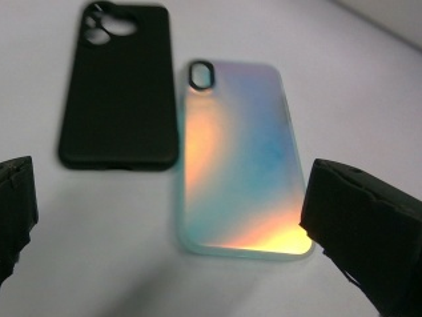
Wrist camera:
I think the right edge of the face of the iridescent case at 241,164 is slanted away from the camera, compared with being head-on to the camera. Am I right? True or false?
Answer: true
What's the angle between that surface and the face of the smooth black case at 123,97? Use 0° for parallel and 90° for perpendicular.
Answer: 1°
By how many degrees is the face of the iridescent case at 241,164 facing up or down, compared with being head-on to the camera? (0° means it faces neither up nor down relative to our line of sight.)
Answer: up by 31°
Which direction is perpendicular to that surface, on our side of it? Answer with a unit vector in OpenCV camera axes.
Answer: (0.23, -0.51, -0.83)
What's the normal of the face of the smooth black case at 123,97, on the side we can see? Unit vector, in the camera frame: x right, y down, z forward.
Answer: (0.24, -0.50, -0.84)
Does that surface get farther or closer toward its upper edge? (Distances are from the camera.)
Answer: farther
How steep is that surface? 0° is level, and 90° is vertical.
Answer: 1°
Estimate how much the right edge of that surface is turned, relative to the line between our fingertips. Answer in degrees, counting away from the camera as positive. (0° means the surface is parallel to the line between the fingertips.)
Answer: 2
